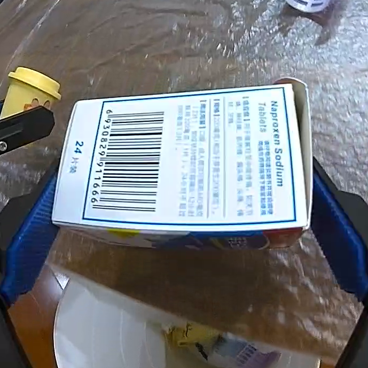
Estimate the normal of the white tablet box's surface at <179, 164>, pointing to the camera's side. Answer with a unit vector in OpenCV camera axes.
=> (-0.20, -0.34, -0.92)
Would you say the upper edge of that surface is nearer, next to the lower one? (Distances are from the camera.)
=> no
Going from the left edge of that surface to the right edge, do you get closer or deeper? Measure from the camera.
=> closer
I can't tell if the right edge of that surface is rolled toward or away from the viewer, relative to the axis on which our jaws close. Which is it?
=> toward
